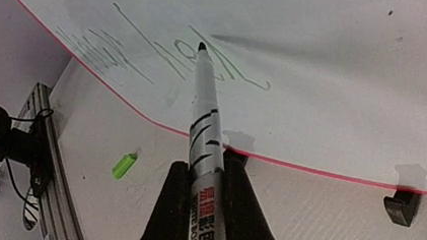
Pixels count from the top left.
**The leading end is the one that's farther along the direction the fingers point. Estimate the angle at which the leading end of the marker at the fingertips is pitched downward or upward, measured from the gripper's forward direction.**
4° downward.

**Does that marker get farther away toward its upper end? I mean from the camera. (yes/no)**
Yes.

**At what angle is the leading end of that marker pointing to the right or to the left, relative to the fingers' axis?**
1° to the left.

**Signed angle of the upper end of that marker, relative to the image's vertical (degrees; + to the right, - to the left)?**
-1

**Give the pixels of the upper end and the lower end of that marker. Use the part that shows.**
(205, 43) and (207, 239)

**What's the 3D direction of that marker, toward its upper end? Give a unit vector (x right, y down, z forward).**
[-0.02, -0.68, 0.74]

